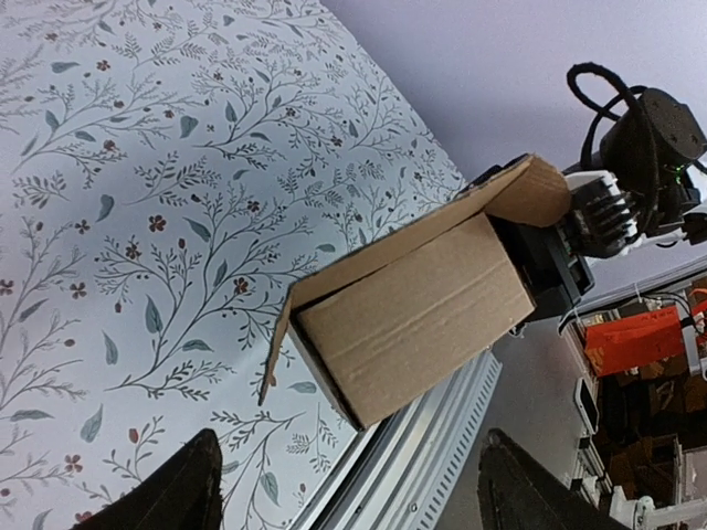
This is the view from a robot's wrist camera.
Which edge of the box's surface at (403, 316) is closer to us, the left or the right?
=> Left
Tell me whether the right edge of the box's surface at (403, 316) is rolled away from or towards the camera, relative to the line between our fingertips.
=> Away
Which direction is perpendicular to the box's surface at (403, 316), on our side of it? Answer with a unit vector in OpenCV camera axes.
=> (0.20, -0.19, -0.96)
